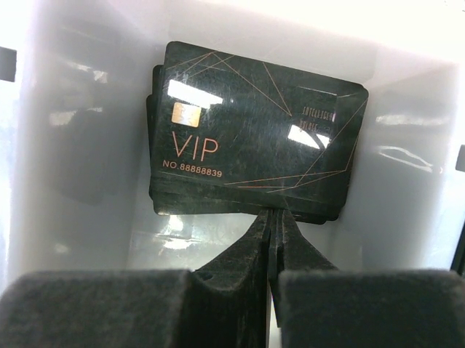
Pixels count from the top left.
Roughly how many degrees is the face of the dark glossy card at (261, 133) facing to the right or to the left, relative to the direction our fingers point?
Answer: 9° to the right
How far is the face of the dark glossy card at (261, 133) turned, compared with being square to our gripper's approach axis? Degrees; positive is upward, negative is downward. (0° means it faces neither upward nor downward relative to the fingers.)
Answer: 39
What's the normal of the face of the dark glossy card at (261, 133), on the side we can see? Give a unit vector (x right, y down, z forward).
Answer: x=-0.04, y=0.19, z=-0.98
